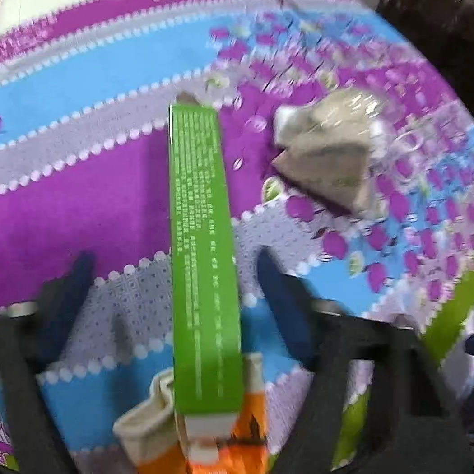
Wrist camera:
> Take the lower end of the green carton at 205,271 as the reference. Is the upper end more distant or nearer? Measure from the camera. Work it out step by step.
Ends: upper 191,102; lower 211,436
Axis, lower to upper (right, down, forward): (-0.12, -0.92, 0.38)
Result: more distant
